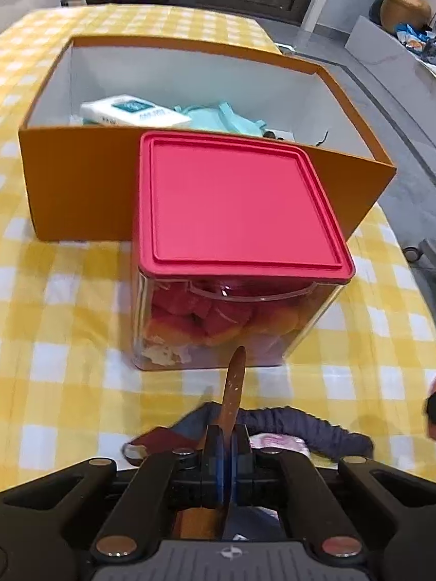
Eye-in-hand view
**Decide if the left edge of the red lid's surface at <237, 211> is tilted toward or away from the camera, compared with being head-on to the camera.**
Toward

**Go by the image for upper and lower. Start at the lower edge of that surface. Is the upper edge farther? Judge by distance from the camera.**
Yep

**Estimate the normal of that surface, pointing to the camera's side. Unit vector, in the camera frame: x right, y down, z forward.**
(0.20, -0.56, -0.81)

